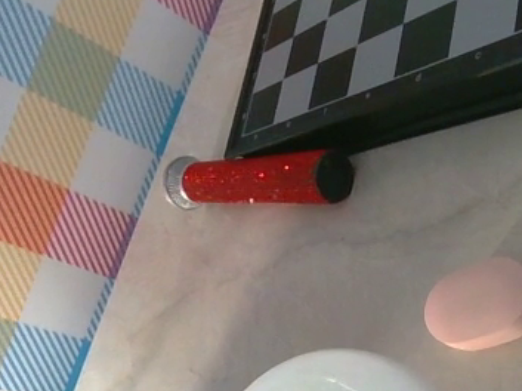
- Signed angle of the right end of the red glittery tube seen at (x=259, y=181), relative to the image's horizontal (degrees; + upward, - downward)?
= 4
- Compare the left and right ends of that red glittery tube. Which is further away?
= the left end
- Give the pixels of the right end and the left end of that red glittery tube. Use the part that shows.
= (x=352, y=175) and (x=166, y=187)
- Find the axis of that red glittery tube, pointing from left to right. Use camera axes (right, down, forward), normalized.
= x=0.62, y=-0.02, z=-0.78
